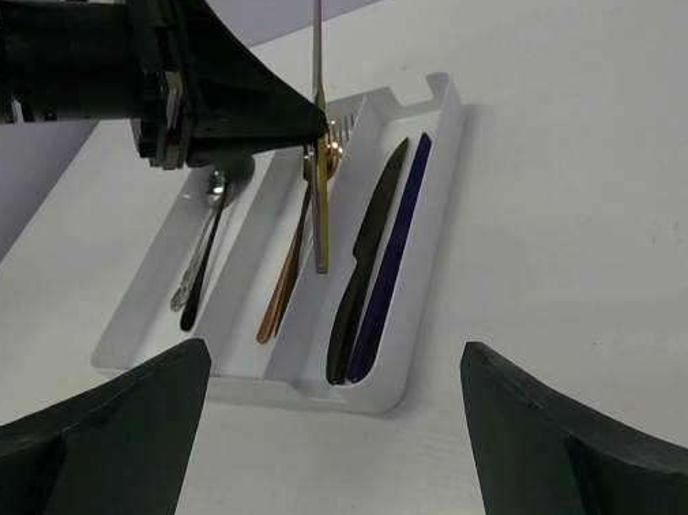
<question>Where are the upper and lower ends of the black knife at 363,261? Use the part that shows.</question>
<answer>399,137 and 329,383</answer>
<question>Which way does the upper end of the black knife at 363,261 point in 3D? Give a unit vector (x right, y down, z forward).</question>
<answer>(0.25, -0.81, 0.53)</answer>
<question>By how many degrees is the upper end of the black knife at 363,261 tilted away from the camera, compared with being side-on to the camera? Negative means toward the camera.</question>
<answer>34</answer>
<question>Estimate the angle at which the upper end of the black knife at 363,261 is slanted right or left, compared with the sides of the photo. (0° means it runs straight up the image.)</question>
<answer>right by 16 deg</answer>
